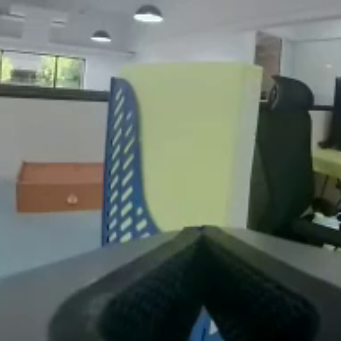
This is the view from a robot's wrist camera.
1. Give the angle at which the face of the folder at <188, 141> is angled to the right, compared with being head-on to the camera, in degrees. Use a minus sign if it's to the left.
-45
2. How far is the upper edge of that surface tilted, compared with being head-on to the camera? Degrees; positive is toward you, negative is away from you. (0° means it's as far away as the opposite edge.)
6
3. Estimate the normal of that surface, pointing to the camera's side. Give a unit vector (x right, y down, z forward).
[-0.75, 0.14, -0.65]
